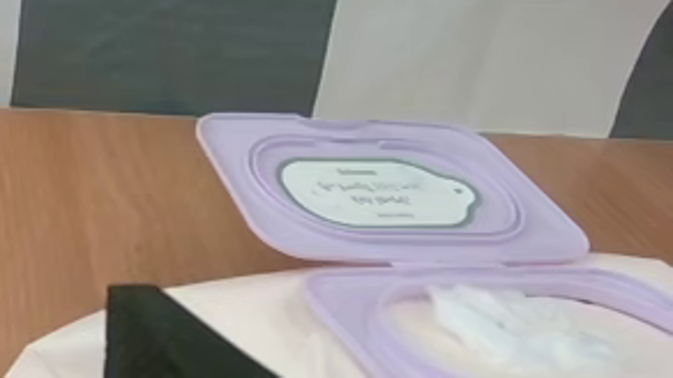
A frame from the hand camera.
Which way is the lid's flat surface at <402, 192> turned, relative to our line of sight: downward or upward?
up

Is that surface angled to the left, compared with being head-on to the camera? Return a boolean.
false

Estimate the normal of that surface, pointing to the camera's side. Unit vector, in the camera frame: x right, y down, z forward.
x=0.34, y=-0.77, z=-0.54

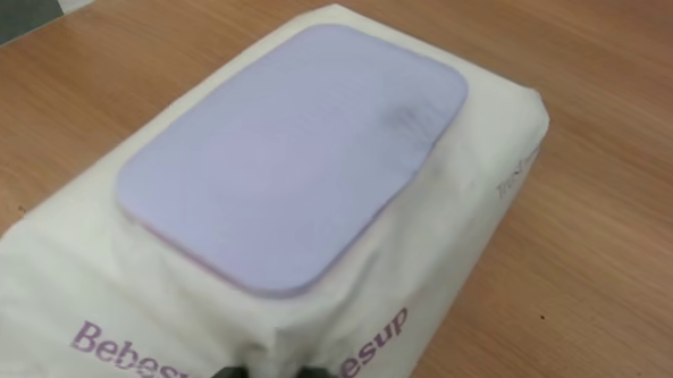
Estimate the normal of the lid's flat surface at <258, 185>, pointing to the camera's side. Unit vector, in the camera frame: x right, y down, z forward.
x=0.13, y=-0.57, z=-0.81

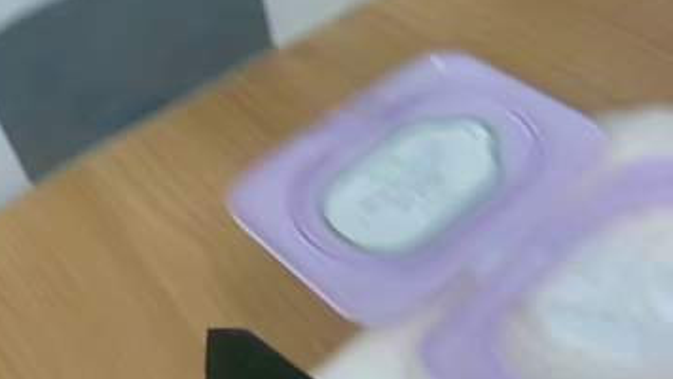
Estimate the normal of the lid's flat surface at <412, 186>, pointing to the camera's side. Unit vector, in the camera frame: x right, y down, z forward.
x=0.04, y=-0.62, z=-0.79

